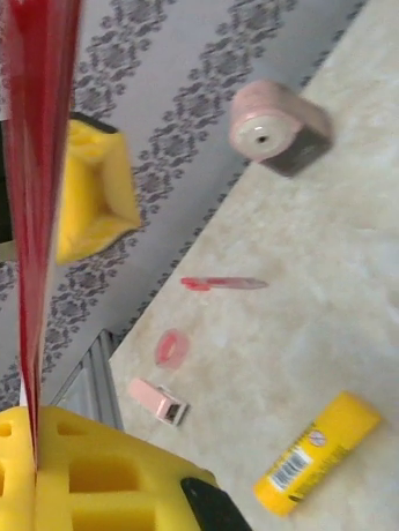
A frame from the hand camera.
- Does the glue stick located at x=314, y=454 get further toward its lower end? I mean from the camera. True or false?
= true
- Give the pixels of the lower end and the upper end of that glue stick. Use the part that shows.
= x=265, y=505 and x=365, y=402
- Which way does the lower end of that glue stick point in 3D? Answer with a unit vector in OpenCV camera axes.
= [-0.55, 0.82, 0.13]
